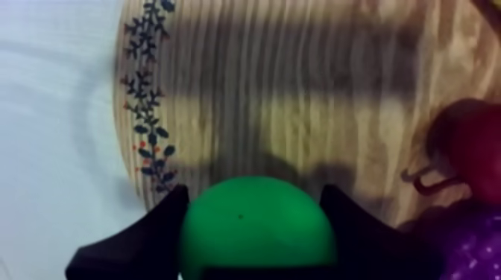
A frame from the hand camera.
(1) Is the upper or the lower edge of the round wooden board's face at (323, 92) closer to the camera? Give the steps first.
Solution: Normal (right, down, forward): (-0.11, 0.35, -0.93)
Result: Upper.
